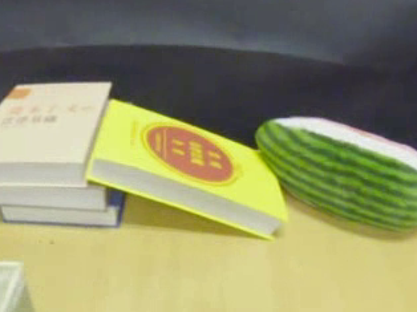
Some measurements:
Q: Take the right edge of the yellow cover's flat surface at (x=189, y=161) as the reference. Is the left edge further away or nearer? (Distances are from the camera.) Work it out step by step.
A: Normal (right, down, forward): (0.45, -0.77, -0.46)
Result: nearer
